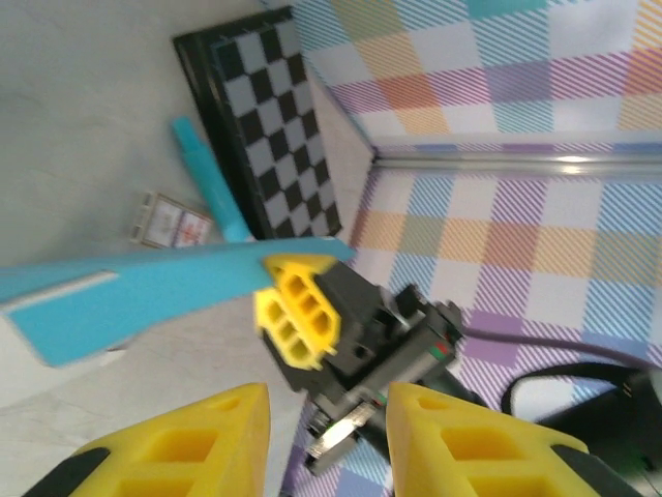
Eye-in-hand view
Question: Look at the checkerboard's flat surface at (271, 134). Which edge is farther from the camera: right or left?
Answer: Right

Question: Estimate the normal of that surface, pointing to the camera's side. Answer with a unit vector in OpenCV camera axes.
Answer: x=0.84, y=0.13, z=-0.53

